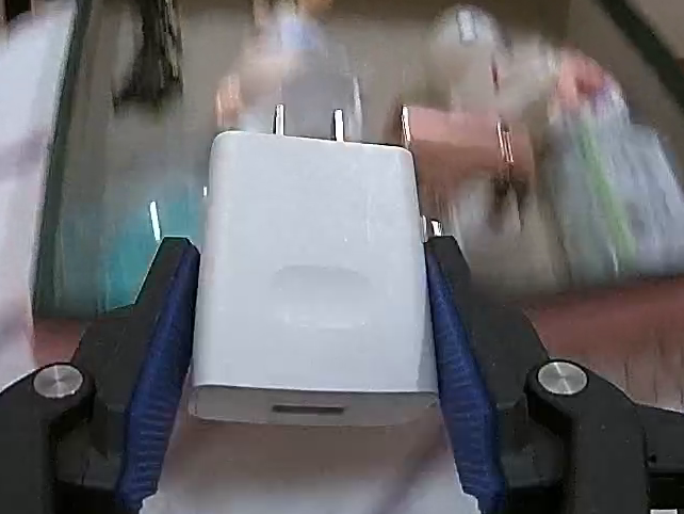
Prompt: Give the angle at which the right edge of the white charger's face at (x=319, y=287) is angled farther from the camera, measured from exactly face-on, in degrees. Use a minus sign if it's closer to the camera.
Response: 7

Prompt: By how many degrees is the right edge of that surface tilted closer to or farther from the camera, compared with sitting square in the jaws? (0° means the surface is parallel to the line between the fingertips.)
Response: farther from the camera by 5°

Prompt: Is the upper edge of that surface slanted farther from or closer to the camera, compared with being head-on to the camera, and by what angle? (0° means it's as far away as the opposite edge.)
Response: farther from the camera by 21°

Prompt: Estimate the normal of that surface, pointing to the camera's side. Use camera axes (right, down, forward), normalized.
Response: (0.15, -0.40, -0.90)

